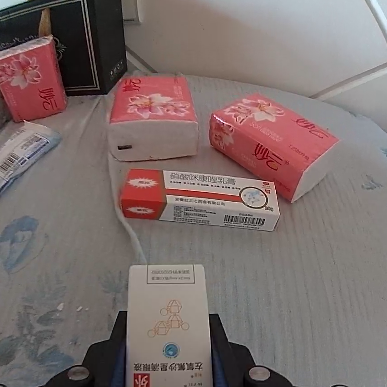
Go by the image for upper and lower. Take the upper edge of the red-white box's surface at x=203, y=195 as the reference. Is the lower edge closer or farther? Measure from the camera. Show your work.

Normal (right, down, forward): [0.07, -0.69, -0.72]
Result: Closer

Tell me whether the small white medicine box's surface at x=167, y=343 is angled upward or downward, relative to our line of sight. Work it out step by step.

Normal (right, down, forward): [0.03, -0.68, -0.73]
Result: Up

